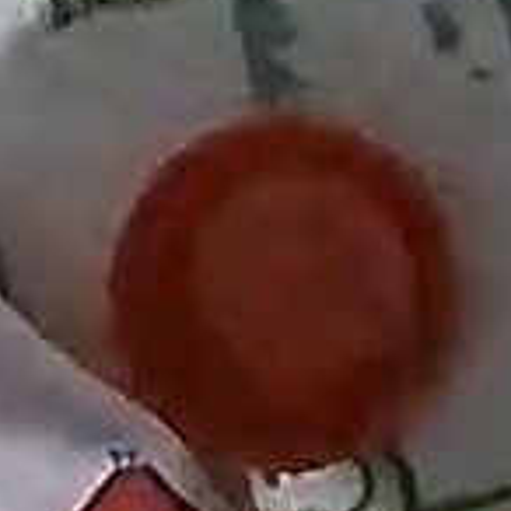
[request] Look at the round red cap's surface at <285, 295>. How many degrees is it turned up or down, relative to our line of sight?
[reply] 1° down
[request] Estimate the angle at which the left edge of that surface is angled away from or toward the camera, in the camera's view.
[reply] 8° away from the camera
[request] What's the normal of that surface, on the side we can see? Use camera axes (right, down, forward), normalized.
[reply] [-0.14, 0.01, -0.99]
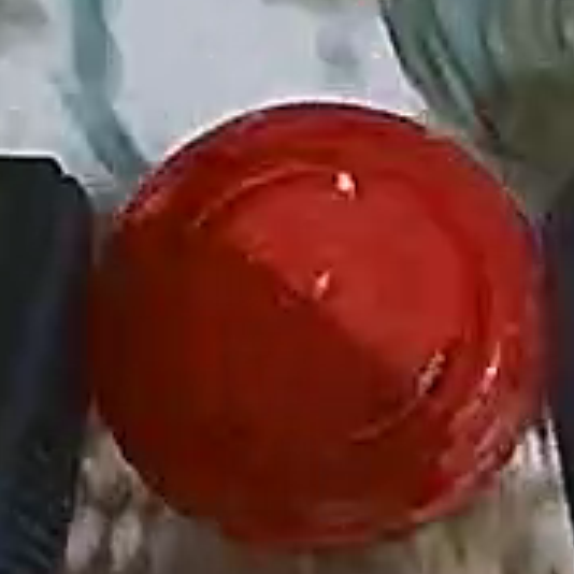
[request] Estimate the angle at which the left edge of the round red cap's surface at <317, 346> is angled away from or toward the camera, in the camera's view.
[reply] 7° away from the camera
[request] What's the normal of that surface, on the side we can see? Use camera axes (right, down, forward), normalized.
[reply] [-0.13, -0.02, -0.99]
